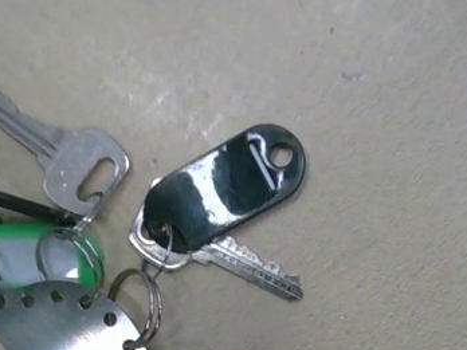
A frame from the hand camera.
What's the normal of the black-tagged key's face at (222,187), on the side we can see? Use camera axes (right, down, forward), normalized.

[-0.22, -0.19, -0.96]

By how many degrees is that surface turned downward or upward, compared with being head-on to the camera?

up by 10°

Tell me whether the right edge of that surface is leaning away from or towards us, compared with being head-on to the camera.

towards

